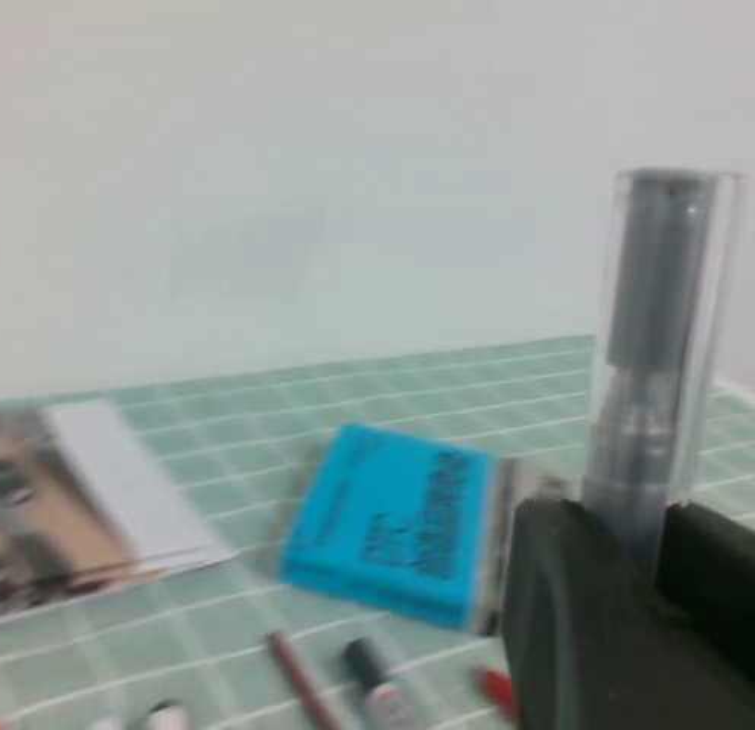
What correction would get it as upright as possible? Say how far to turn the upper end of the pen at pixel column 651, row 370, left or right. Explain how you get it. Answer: Ends: upper column 686, row 169; lower column 618, row 564
Axis, lower to upper (right, down, forward): x=0.08, y=-0.96, z=-0.28
Up: x=0.19, y=-0.91, z=-0.37
Result: turn it right by 8°
